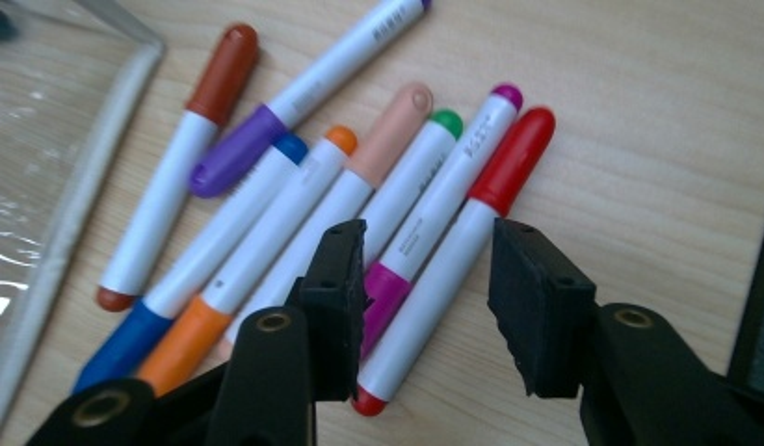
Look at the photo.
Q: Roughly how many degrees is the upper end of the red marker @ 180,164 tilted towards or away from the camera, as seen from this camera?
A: 2 deg away
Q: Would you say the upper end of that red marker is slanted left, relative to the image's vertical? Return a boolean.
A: False
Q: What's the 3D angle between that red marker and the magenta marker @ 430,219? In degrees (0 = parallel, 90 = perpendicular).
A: 8 deg
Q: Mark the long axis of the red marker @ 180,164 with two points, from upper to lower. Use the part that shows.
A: 250,27 and 106,309
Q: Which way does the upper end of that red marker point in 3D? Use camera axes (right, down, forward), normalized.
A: [0.40, -0.91, 0.10]
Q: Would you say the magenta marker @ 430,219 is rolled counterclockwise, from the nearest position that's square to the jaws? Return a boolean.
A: False
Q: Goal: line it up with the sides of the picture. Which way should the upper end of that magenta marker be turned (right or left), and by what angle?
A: Turn it 31 deg left
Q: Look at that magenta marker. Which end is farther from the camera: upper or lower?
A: Upper
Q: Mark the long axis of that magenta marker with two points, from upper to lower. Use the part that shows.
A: 512,85 and 351,348
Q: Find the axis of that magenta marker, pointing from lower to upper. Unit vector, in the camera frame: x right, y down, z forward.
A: [0.53, -0.85, 0.07]
